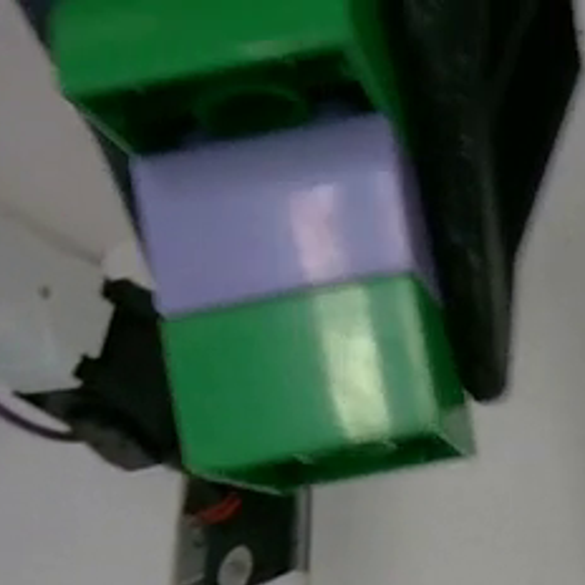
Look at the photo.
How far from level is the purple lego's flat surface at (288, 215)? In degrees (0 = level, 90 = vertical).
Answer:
44 degrees
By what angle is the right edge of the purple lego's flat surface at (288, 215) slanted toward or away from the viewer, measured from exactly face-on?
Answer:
14 degrees toward
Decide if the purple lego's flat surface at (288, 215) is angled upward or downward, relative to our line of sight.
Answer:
up
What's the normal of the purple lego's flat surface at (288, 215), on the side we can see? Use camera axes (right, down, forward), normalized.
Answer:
(-0.24, -0.16, -0.96)
